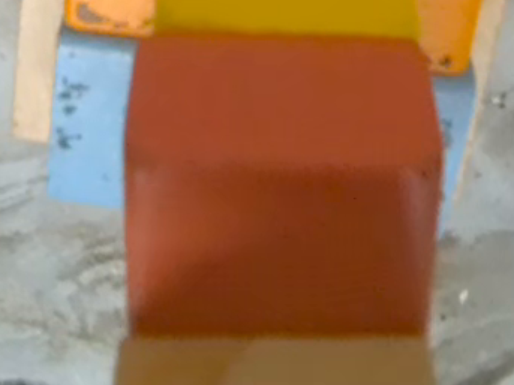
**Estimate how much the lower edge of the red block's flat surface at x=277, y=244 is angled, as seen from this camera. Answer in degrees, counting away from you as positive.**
45

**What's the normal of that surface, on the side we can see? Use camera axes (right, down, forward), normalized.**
(-0.01, 0.68, -0.73)

